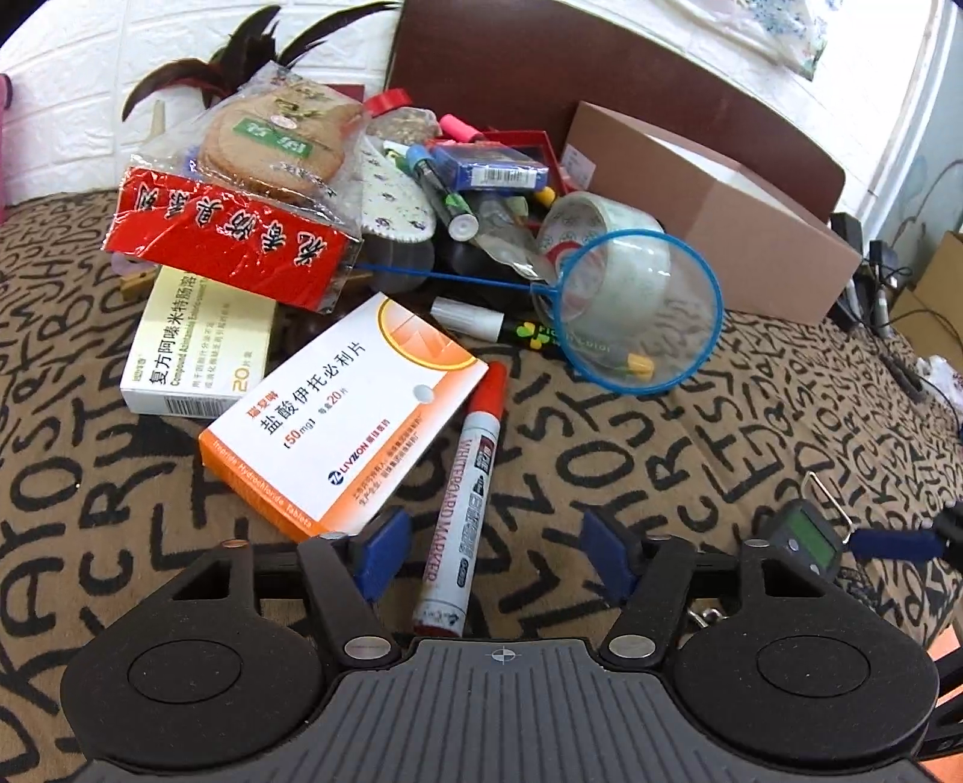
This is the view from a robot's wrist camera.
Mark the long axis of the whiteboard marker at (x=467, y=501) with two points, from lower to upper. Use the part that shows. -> (x=442, y=639) and (x=493, y=361)
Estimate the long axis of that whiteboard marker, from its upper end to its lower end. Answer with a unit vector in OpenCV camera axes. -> [-0.13, 0.64, -0.75]
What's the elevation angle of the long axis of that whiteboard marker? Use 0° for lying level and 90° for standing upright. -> 0°
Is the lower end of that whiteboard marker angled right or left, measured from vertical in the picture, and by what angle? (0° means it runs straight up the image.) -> left by 10°
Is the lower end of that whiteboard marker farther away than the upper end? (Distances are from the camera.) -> nope
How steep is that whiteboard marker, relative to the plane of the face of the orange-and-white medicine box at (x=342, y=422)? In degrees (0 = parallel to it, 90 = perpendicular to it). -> 5°
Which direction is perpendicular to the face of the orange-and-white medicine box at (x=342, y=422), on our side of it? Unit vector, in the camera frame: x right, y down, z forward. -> [0.39, -0.60, -0.70]
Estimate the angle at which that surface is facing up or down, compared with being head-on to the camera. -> up by 34°
